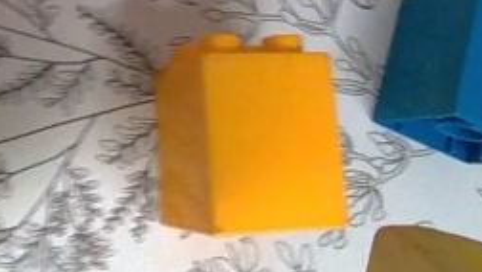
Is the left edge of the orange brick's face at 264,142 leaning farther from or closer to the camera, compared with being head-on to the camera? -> Closer.
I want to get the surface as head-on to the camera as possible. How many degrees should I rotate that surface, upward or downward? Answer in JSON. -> {"turn": "down", "degrees": 4}
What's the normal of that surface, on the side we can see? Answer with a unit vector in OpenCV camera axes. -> (0.41, -0.07, -0.91)
